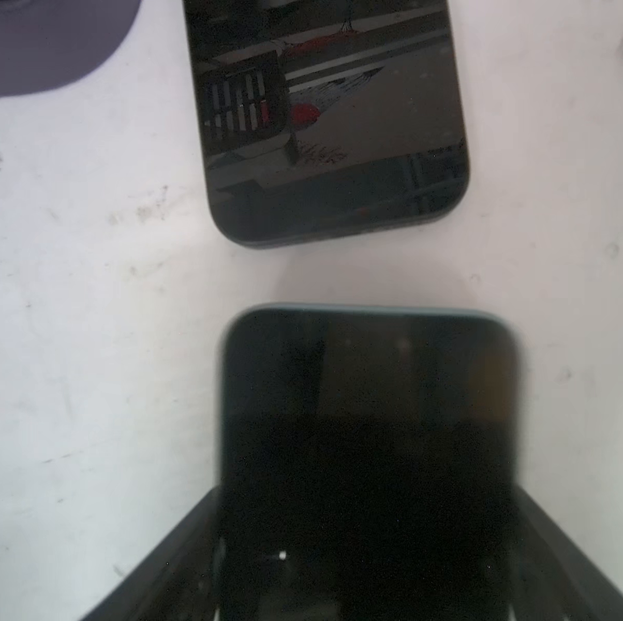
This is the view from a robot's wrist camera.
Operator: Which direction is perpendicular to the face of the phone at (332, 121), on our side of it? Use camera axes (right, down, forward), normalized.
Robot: x=-0.19, y=0.00, z=-0.98
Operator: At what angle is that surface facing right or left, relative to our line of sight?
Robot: left by 8°
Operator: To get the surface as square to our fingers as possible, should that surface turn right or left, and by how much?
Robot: turn it right by 3°
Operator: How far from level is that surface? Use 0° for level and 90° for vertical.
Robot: 2°
